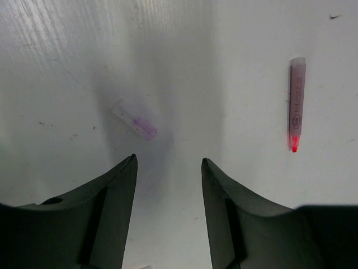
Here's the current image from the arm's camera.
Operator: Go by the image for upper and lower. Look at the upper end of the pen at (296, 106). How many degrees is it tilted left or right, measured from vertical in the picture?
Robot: 4 degrees right
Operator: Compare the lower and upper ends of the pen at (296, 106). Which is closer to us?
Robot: upper
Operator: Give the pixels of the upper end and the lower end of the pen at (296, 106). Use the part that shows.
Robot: (298, 57) and (293, 152)
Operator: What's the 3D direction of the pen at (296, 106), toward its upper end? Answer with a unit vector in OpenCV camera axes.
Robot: (-0.22, -0.82, -0.52)
